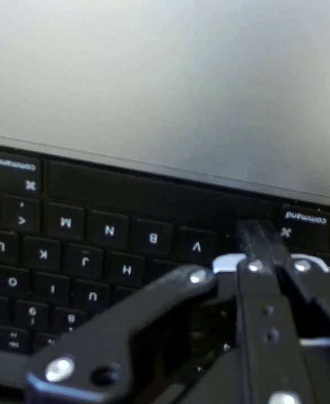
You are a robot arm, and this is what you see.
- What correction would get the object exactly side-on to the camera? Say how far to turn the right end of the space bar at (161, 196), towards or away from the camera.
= Turn it 4° away from the camera
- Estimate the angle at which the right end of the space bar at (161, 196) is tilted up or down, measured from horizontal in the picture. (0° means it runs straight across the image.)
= 10° down
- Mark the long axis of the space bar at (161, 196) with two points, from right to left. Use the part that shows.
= (272, 215) and (47, 177)
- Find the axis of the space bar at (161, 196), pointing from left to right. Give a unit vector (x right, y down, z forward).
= (0.98, 0.17, -0.05)
